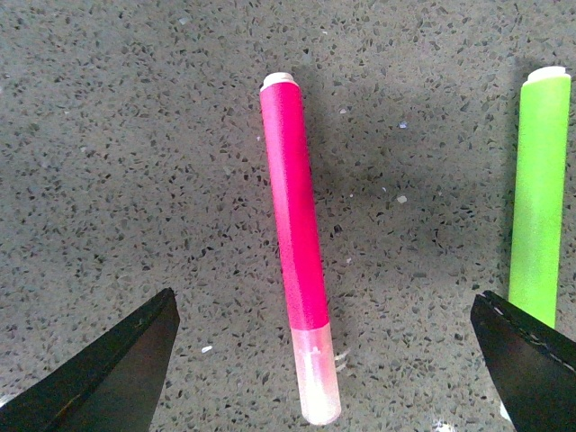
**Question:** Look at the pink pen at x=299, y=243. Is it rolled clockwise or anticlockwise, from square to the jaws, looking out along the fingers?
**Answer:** Anticlockwise.

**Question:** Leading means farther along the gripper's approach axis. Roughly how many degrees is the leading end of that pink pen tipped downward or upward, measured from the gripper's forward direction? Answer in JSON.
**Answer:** {"direction": "up", "degrees": 59}

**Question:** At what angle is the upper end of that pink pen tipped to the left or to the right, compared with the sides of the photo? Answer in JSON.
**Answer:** {"direction": "left", "degrees": 7}

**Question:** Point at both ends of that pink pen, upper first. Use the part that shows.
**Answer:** x=278, y=72 and x=321, y=424

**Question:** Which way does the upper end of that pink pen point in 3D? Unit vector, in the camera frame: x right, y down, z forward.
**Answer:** (-0.12, -0.99, 0.02)

